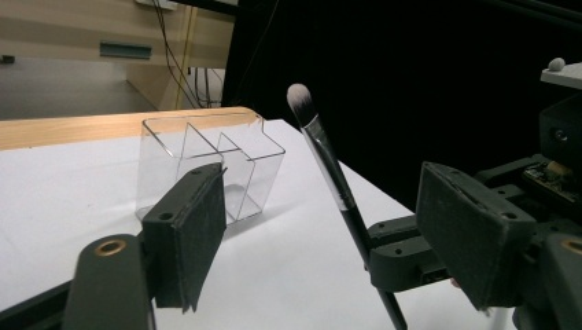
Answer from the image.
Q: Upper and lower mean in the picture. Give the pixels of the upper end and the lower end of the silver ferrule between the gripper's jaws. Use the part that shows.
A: (307, 120) and (350, 209)
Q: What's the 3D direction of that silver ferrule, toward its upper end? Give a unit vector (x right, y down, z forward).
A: [-0.44, -0.80, -0.41]
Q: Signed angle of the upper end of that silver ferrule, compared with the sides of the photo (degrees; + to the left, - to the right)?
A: 26
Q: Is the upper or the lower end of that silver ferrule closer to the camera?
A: the upper end
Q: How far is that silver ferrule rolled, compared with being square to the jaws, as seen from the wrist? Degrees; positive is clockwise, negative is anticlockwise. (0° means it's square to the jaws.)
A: -26
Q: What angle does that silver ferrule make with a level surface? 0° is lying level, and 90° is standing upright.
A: 45 deg
